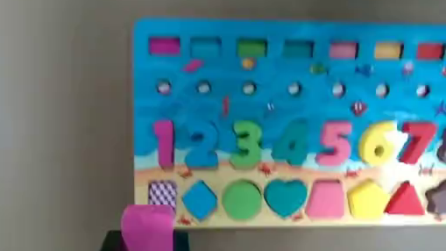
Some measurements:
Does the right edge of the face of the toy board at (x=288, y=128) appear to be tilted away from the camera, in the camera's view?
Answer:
Yes
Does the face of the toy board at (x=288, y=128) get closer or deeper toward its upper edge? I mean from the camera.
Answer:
Closer
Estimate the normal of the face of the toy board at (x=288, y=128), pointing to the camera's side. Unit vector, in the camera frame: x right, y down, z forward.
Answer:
x=0.20, y=0.17, z=-0.96
